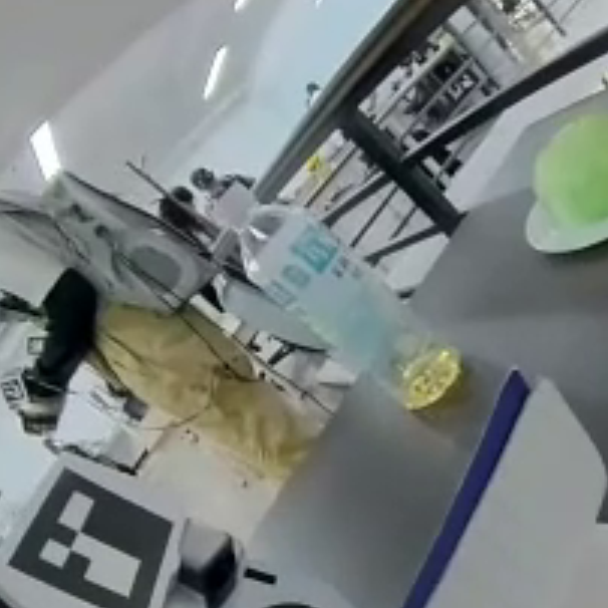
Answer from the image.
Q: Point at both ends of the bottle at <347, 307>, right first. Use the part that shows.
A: <446, 393> and <244, 220>
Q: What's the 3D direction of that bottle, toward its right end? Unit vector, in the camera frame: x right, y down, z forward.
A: [0.76, 0.62, 0.20]
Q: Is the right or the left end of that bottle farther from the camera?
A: right
